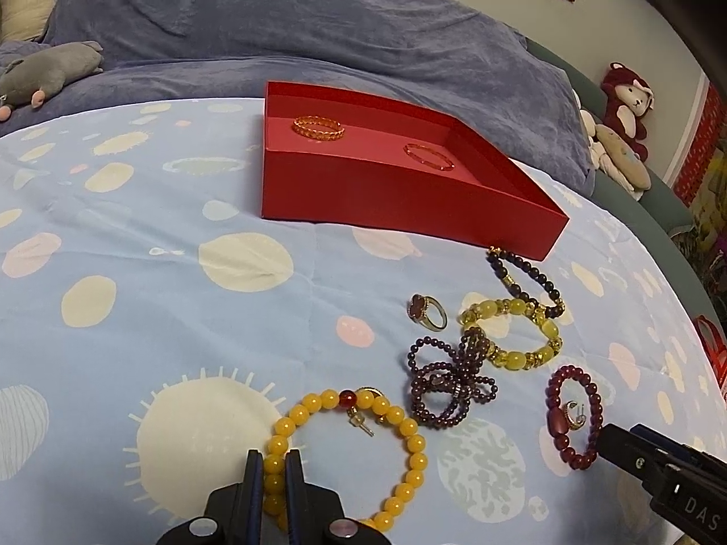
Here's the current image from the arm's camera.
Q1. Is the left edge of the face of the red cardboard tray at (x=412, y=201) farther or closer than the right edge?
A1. closer

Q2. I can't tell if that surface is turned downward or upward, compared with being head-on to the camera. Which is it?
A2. downward

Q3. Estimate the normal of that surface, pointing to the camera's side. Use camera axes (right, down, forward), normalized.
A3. x=0.17, y=0.69, z=-0.71

